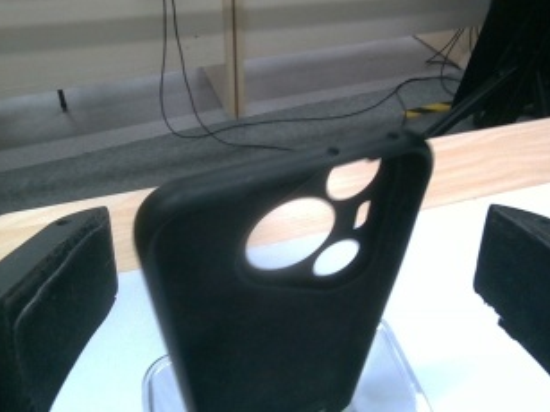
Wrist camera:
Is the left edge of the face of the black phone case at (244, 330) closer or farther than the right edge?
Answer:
closer
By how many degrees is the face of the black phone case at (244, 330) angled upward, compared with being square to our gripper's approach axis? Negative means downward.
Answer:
-22
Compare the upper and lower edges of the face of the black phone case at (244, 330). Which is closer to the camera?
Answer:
upper
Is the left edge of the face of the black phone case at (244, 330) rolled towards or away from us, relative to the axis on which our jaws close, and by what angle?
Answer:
21 degrees towards
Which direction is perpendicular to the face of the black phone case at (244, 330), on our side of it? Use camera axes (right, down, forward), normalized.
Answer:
(0.39, 0.61, -0.69)
